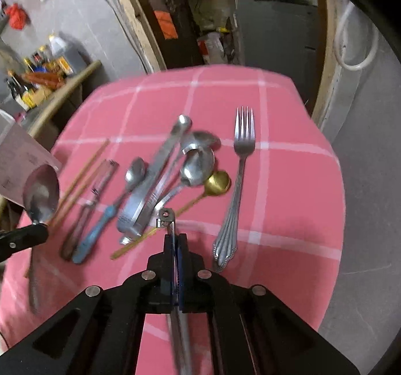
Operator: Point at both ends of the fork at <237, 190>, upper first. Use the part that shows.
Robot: <247, 107> and <217, 271>
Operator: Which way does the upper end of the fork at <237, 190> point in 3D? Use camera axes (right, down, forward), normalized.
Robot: [0.26, -0.85, 0.46]
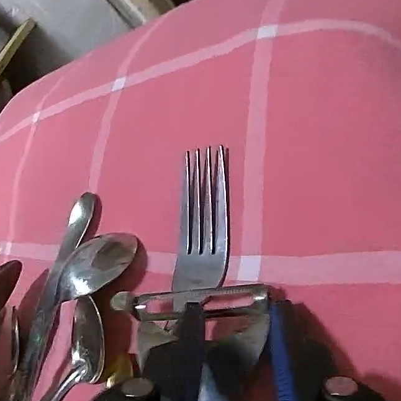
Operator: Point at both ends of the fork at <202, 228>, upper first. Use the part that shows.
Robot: <207, 144> and <197, 312>
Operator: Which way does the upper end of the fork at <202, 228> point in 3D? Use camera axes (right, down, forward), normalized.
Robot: [0.06, -0.93, 0.37]
